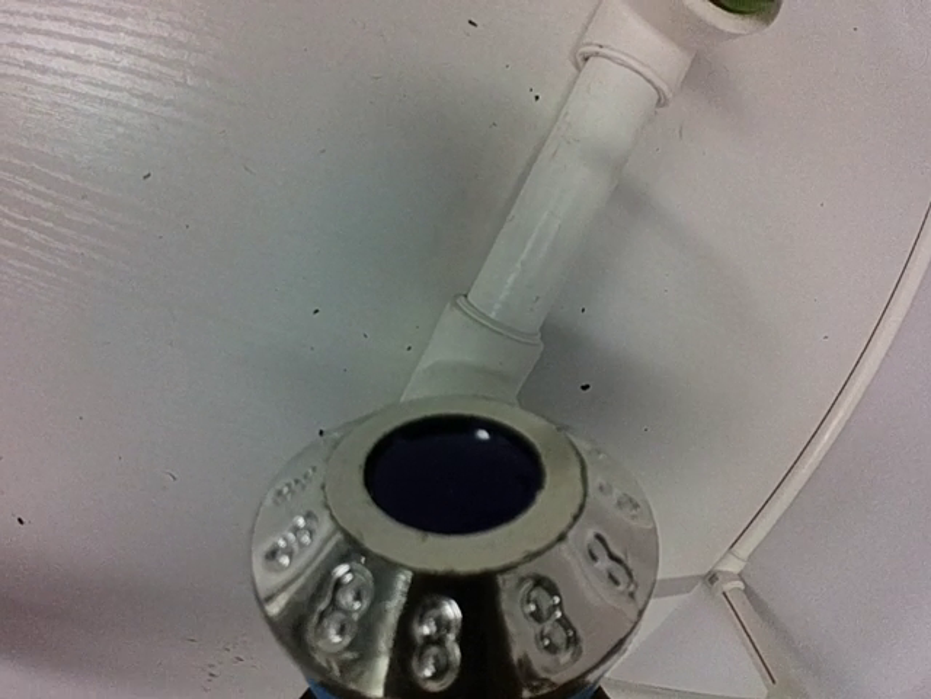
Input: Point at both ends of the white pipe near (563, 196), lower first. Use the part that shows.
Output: (499, 323) and (626, 68)
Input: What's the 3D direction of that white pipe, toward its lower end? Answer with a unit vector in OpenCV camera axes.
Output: x=-0.43, y=0.86, z=0.29
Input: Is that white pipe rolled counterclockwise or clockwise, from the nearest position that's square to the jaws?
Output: clockwise
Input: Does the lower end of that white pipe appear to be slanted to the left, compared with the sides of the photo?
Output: yes
